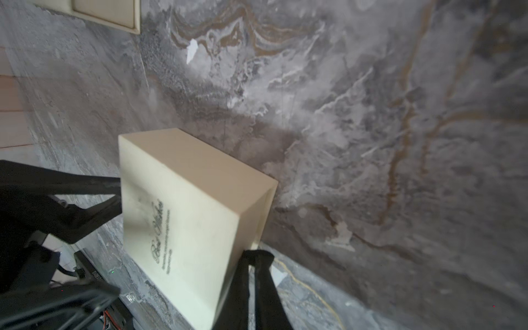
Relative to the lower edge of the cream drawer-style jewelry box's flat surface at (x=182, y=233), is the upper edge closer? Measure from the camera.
Yes
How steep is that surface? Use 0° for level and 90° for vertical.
2 deg
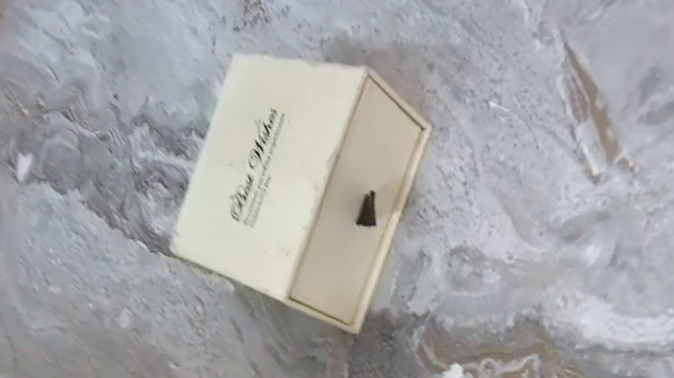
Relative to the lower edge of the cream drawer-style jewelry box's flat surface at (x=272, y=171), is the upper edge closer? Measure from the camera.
No
